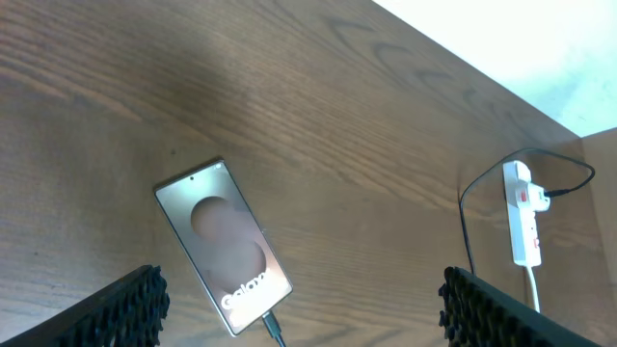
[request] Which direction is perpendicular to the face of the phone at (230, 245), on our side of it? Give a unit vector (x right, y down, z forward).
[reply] [0.47, -0.21, -0.86]
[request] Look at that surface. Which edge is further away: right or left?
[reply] right
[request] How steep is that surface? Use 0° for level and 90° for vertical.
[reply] 3°
